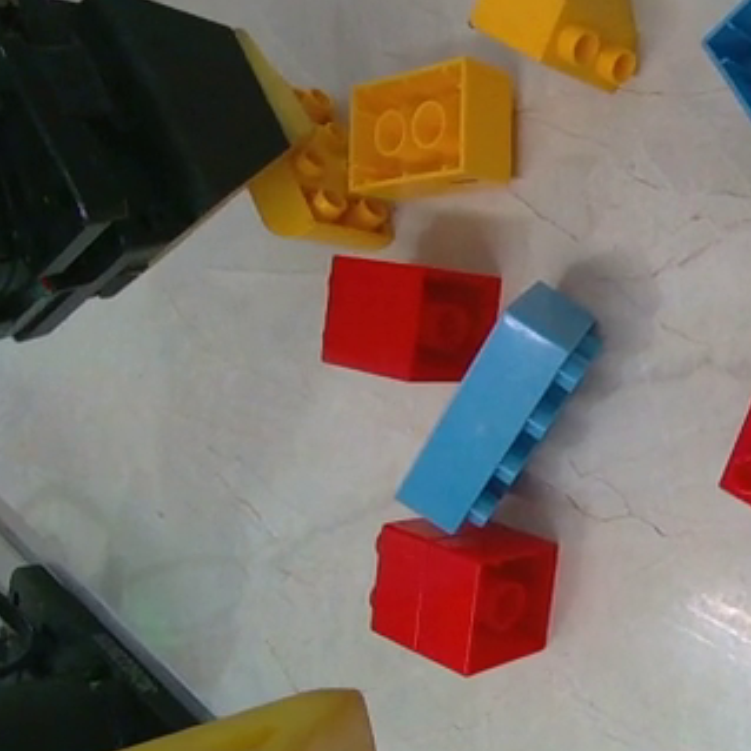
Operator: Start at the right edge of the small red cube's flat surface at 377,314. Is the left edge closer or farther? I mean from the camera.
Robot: farther
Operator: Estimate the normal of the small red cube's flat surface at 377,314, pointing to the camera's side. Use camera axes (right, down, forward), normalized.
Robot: [-0.77, 0.00, -0.63]
